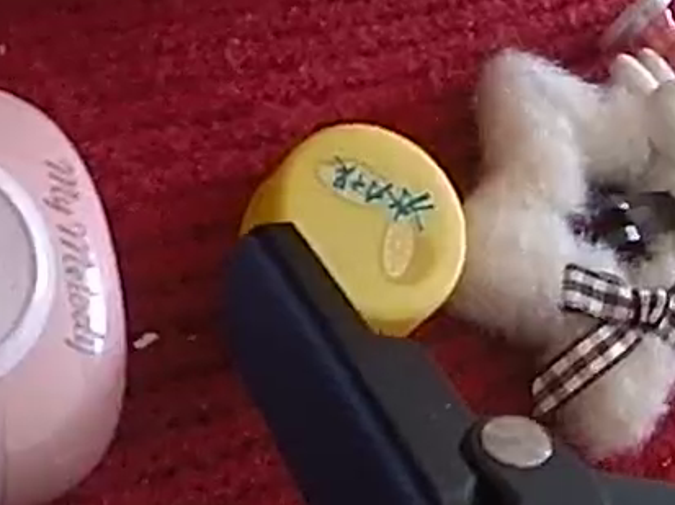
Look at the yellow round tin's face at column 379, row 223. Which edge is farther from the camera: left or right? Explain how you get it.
Normal (right, down, forward): (0.46, -0.36, -0.81)
Result: right
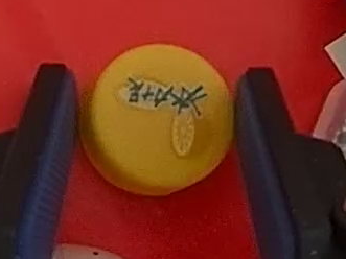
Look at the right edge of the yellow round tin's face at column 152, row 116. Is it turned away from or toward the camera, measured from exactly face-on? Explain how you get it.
Normal (right, down, forward): (0.18, -0.13, -0.97)
Result: away
